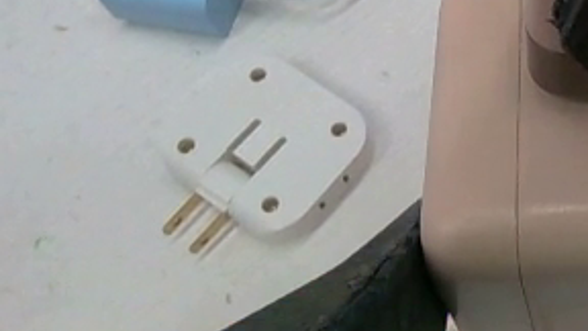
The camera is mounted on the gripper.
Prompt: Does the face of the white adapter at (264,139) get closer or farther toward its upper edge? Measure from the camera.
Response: Farther

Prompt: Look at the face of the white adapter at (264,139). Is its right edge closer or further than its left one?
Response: Closer

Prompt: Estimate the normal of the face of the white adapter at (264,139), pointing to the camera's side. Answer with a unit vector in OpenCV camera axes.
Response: [-0.26, -0.34, -0.90]

